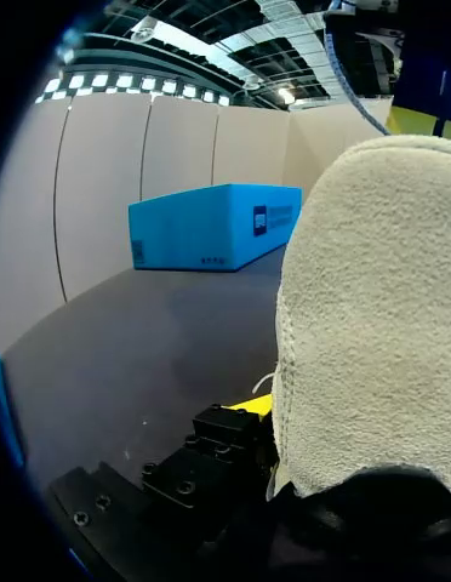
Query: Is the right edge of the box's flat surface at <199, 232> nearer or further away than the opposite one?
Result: nearer
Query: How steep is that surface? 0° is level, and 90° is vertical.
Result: 89 degrees
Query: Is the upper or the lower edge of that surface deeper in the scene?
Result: lower
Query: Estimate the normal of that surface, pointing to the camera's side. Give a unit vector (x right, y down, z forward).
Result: x=-0.53, y=0.37, z=-0.76
